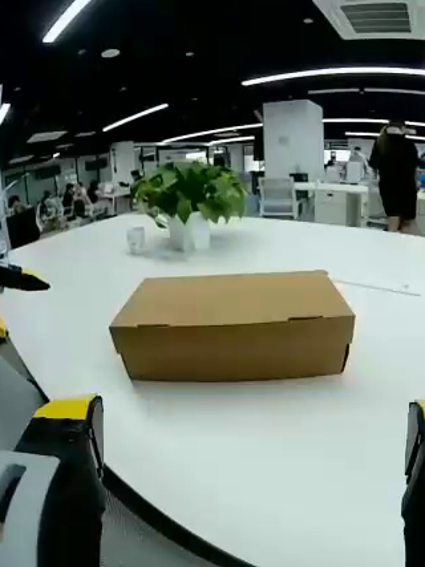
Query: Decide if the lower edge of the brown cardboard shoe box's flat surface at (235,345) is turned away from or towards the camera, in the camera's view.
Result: away from the camera
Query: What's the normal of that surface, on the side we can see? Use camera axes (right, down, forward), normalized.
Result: x=-0.10, y=0.43, z=-0.90
